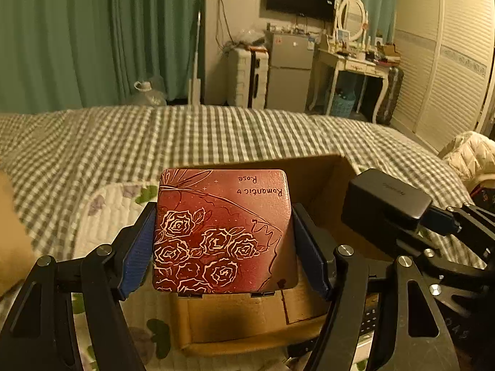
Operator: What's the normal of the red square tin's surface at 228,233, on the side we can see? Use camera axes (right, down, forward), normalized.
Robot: (0.20, -0.37, -0.90)
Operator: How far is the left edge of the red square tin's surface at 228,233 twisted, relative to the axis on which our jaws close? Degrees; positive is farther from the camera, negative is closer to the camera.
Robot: -6
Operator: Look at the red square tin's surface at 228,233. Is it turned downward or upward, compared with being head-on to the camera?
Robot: up
